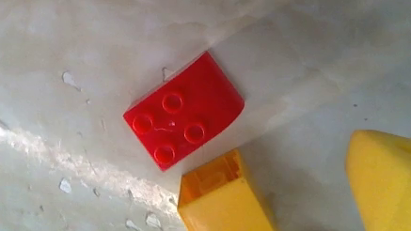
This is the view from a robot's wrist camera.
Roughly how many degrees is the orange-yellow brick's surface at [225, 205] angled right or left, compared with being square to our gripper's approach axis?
8° left

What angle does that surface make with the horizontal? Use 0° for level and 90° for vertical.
3°

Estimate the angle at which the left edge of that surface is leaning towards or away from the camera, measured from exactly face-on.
0°

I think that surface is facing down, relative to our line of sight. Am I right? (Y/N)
Y

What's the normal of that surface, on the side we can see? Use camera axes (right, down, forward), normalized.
(-0.03, 0.30, -0.95)

